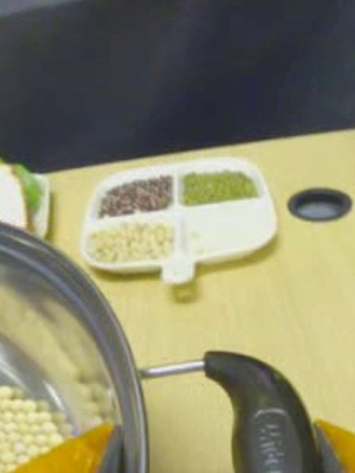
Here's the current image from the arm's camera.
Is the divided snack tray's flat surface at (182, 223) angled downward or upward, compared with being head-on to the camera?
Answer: upward
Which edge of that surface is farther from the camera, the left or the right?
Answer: the left edge
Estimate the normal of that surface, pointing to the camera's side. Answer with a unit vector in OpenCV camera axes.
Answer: (-0.16, -0.79, -0.59)
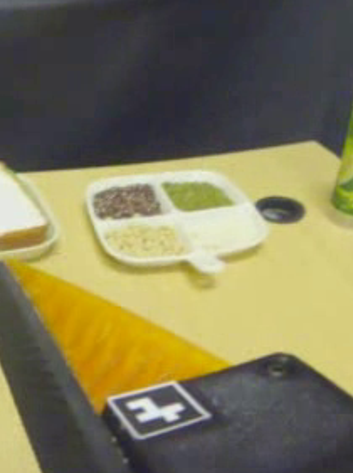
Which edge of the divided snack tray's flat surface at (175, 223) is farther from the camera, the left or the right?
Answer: the right edge
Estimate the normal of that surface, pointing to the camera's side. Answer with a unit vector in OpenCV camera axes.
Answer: (0.14, -0.80, -0.58)
